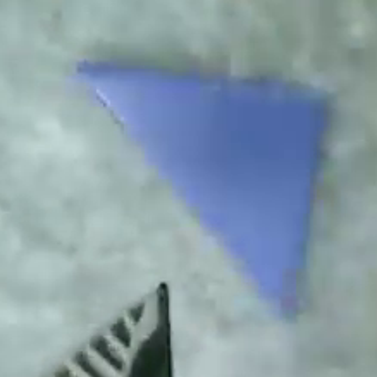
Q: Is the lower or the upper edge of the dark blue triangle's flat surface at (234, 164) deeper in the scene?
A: lower
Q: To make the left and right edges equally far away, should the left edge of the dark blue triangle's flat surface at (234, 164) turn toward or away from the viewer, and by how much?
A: 0 degrees
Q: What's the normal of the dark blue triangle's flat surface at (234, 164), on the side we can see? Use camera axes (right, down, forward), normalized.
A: x=-0.06, y=0.30, z=-0.95
